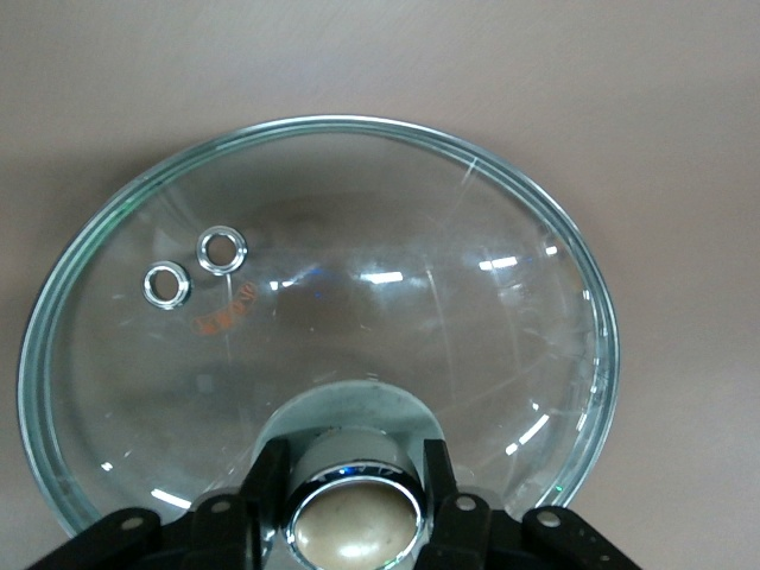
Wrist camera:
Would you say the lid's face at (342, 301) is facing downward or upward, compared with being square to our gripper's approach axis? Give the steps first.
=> Normal (right, down, forward): x=0.14, y=0.28, z=-0.95
Fingers: x=0.01, y=-0.08, z=1.00
Result: Downward.
